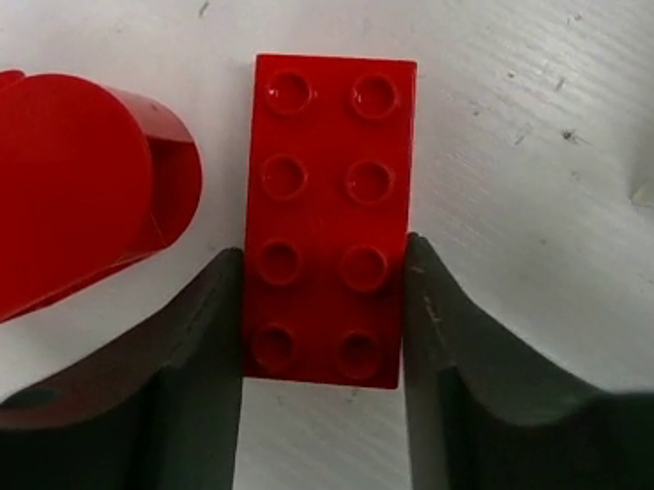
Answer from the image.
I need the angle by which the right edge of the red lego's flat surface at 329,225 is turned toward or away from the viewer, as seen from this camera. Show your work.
Normal (right, down, forward): x=-0.09, y=0.06, z=-0.99
Result: toward the viewer by 5°
